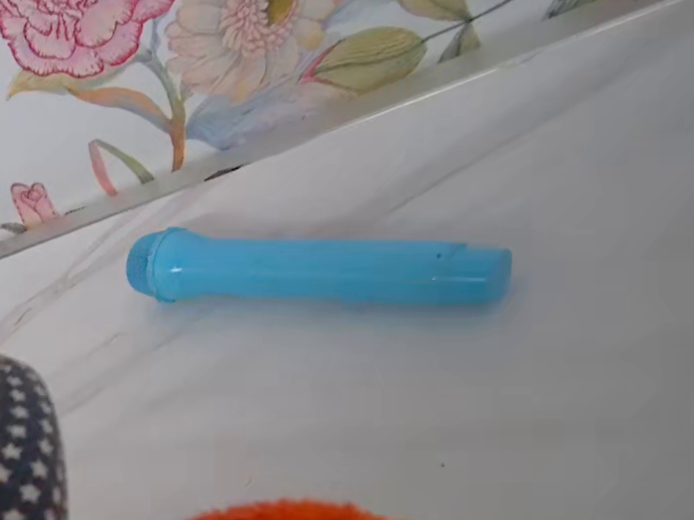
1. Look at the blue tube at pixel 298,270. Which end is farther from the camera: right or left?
left
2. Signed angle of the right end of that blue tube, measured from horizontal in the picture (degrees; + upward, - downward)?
-2
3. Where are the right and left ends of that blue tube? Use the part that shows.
510,277 and 127,265
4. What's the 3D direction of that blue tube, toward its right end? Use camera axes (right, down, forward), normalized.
[0.91, 0.10, -0.41]
